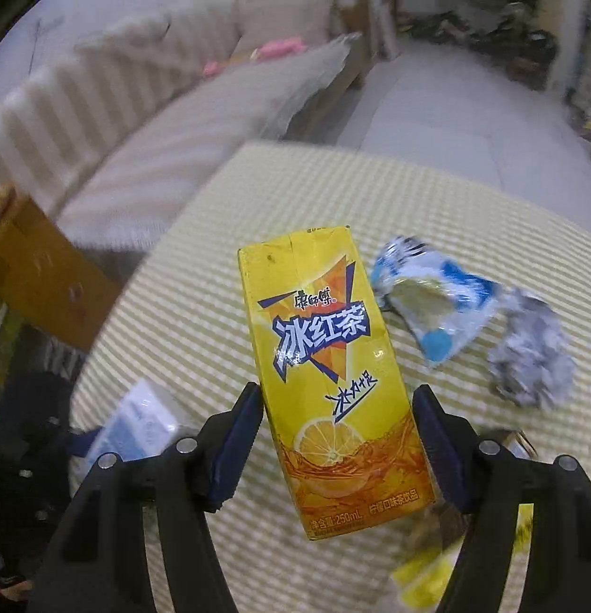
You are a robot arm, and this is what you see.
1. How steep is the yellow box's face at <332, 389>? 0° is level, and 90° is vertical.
11 degrees.
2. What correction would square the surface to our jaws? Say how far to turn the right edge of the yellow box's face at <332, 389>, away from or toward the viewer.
Turn it 3 degrees toward the viewer.
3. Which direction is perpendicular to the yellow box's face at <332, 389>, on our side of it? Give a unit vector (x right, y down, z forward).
x=-0.09, y=-0.35, z=-0.93
